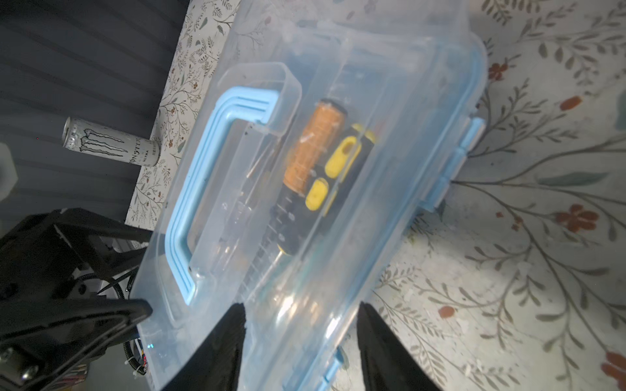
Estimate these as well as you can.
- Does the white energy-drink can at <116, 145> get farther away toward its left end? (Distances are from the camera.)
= no
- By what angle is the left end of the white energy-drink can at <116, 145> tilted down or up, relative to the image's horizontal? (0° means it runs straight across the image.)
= 16° up
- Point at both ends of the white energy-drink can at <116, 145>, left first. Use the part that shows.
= <63, 130> and <158, 157>
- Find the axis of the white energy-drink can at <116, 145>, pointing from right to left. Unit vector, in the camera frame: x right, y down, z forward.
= x=-0.53, y=-0.16, z=-0.83
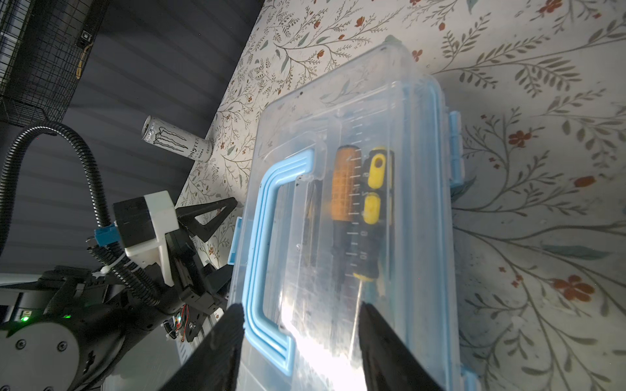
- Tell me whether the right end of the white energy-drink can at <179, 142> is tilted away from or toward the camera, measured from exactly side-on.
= away from the camera
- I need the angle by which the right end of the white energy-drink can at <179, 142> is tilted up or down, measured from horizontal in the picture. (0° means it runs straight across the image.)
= 23° down
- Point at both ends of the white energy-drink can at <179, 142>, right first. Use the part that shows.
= <211, 155> and <143, 126>
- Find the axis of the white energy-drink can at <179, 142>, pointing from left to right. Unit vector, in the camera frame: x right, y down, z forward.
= x=0.60, y=0.26, z=0.76
